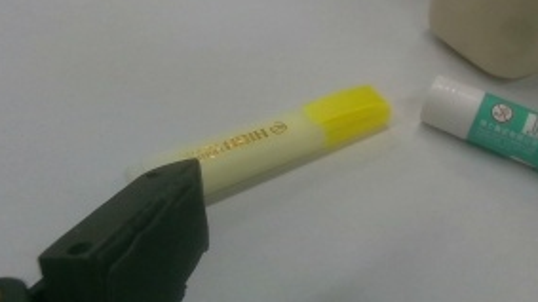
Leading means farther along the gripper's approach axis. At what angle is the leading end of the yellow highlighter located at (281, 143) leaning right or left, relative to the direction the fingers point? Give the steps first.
Ends: right (388, 99); left (165, 191)
Axis, left to right (right, down, forward): [0.89, -0.38, 0.26]
Fingers: [0.18, -0.30, 0.94]
Result: Right by 58 degrees.
